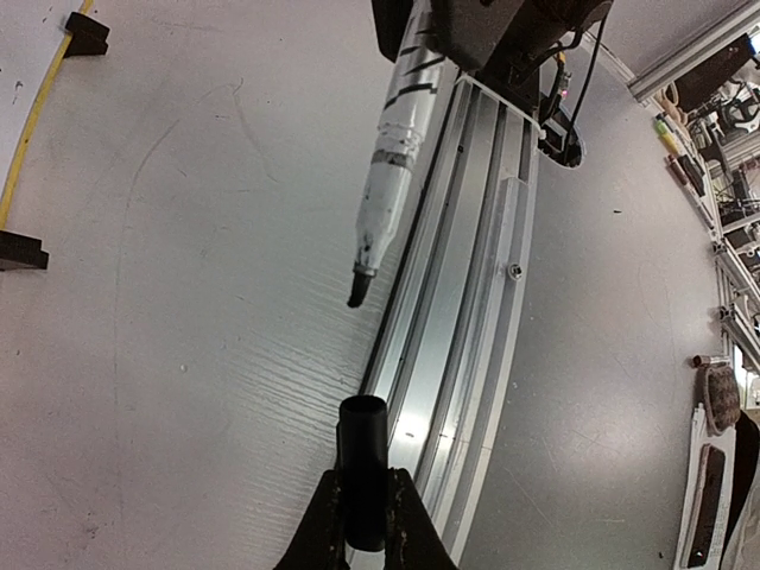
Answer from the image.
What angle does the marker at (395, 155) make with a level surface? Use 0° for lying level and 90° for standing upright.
23 deg.
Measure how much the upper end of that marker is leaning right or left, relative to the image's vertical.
Right by 14 deg.
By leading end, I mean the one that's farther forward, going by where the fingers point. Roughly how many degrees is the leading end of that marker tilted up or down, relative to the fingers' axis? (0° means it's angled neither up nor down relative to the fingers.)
Up by 67 deg.
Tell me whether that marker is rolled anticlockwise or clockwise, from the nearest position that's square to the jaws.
Clockwise.
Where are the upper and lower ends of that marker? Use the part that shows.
(433, 1) and (357, 308)
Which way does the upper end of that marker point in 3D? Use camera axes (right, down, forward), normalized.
(0.24, -0.97, -0.05)
